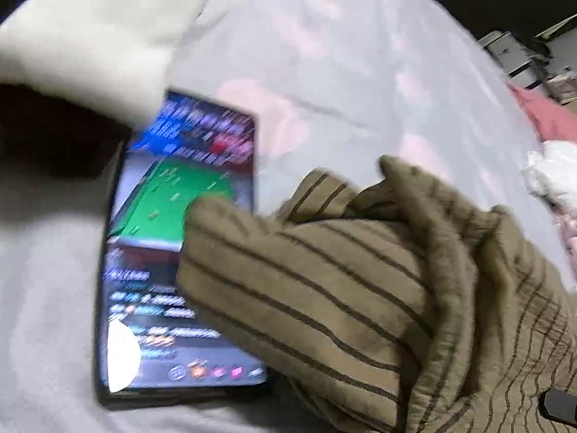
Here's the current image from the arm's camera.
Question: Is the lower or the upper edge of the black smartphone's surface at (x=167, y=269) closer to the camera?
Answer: Lower

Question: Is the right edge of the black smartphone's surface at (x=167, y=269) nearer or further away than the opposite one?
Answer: Further away

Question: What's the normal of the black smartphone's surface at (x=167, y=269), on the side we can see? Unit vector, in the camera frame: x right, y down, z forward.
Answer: (0.51, -0.53, -0.68)

